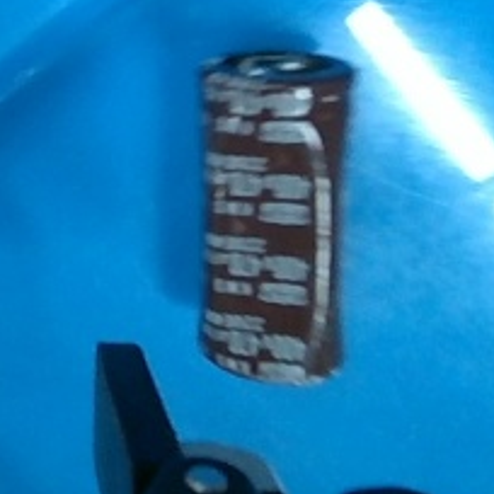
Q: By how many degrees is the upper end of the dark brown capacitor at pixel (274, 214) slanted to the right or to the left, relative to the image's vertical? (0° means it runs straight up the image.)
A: 1° left
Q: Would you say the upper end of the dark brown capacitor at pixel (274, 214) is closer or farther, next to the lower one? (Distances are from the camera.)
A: closer
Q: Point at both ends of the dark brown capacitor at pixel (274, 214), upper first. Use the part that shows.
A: (271, 54) and (277, 382)
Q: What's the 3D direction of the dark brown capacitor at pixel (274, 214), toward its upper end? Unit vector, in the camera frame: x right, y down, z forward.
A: [0.00, -0.91, -0.40]
